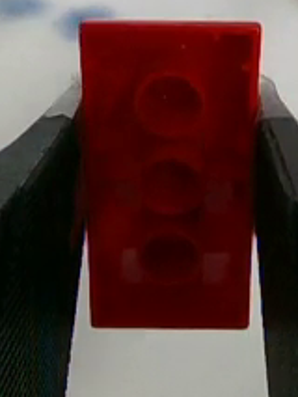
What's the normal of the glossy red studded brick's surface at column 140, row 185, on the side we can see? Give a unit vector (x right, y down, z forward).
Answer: x=-0.04, y=0.52, z=-0.85
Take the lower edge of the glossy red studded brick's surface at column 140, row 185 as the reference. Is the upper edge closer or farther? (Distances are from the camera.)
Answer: closer
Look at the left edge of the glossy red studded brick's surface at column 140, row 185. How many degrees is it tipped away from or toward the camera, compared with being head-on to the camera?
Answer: 3 degrees away
